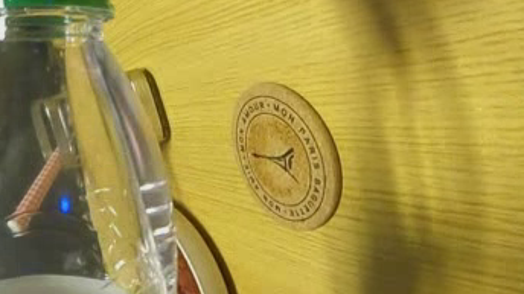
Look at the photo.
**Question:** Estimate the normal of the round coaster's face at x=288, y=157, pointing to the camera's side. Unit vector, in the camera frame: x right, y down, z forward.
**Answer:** (-0.82, 0.30, -0.48)

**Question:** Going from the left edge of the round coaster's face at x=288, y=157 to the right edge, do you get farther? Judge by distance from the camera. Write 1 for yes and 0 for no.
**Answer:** 0

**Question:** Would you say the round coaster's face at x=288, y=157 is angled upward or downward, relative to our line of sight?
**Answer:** downward

